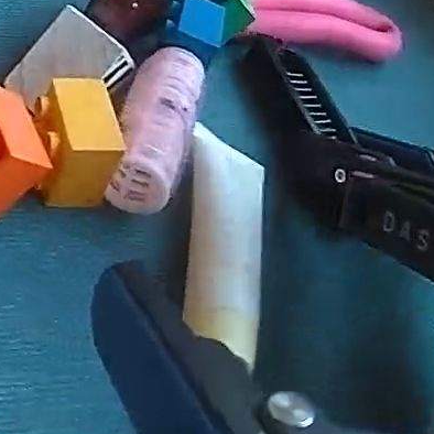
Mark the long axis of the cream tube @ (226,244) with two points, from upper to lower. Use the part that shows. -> (223,121) and (219,366)
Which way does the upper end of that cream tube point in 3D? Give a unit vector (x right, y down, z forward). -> [-0.01, -0.78, 0.63]
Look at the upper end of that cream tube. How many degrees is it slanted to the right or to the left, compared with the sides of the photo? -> Right by 1 degree.
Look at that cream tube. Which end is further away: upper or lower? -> Upper.
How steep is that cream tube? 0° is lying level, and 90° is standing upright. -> 1 degree.
